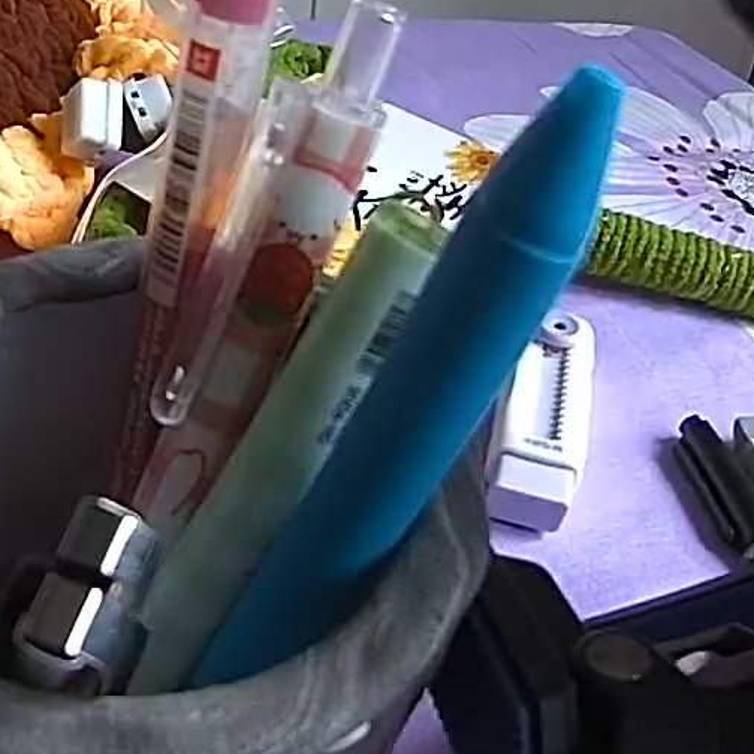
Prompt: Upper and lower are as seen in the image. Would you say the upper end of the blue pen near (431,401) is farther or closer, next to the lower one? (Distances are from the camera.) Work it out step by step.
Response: Ends: upper (611,75); lower (218,706)
Axis, lower to upper (right, down, forward): [0.46, -0.78, -0.42]
Result: Closer.

